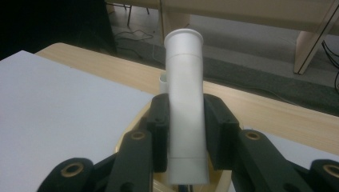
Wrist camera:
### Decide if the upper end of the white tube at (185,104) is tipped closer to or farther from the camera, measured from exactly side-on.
farther

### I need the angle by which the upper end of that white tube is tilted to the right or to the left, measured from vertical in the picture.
3 deg left

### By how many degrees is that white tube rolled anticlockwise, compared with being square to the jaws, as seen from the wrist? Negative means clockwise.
1

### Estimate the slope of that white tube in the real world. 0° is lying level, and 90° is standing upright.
24 deg

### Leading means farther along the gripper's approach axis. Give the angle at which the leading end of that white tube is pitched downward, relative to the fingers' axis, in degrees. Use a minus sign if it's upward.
-51

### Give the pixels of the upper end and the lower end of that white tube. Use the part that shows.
(182,29) and (189,183)

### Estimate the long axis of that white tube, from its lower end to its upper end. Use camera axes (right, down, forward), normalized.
(-0.01, -0.93, 0.36)

